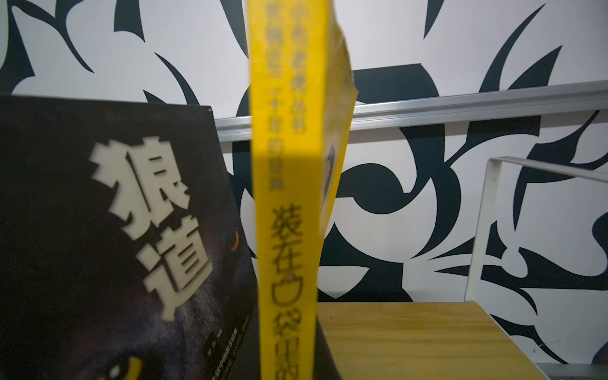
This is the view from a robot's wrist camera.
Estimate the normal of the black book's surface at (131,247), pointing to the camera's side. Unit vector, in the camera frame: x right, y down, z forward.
x=0.97, y=-0.09, z=-0.23
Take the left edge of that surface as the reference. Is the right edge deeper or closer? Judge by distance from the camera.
deeper
